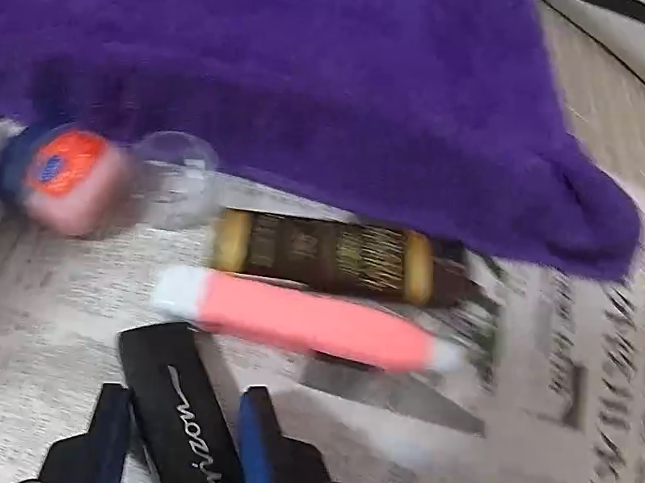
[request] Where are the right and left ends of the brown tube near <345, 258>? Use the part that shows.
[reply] <476, 282> and <213, 236>
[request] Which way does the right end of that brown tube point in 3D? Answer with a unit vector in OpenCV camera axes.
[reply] (0.98, 0.16, 0.10)
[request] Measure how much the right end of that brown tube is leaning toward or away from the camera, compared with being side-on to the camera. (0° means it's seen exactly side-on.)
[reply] away from the camera by 9 degrees
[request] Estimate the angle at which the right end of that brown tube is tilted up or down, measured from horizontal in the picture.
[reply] down by 10 degrees
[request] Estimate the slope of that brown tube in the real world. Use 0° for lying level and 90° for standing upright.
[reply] 1 degree
